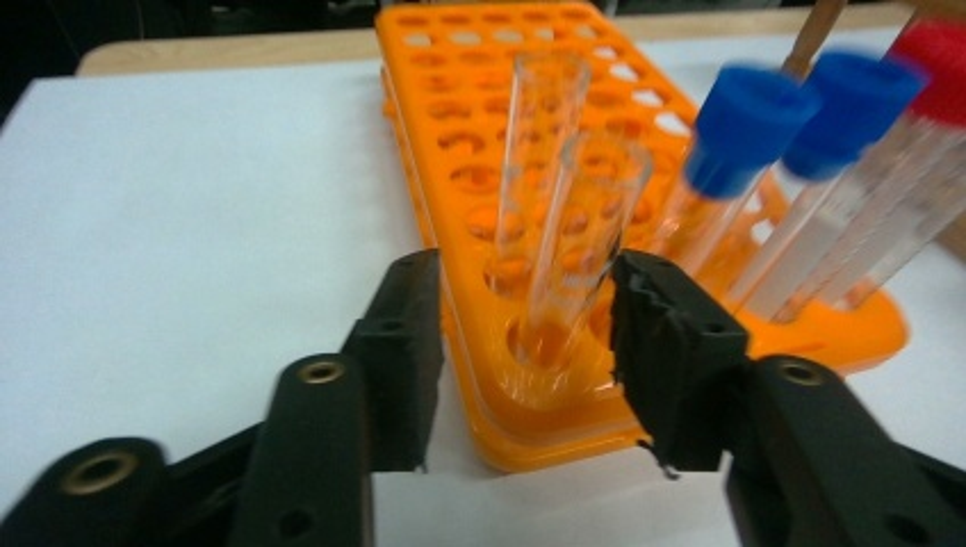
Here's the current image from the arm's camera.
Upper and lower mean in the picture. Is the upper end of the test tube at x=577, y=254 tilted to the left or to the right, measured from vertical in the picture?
to the right
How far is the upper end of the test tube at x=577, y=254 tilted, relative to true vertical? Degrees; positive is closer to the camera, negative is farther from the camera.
-4
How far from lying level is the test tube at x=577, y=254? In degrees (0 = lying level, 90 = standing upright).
86°
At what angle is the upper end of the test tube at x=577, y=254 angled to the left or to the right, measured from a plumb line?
2° to the right
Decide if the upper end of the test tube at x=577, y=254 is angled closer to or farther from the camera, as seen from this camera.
closer to the camera
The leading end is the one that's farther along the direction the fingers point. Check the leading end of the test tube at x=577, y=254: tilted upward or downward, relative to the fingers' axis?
downward
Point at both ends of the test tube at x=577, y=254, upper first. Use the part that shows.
x=616, y=136 and x=539, y=368
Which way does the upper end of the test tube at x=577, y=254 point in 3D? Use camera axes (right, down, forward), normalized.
x=0.11, y=-0.71, z=-0.70
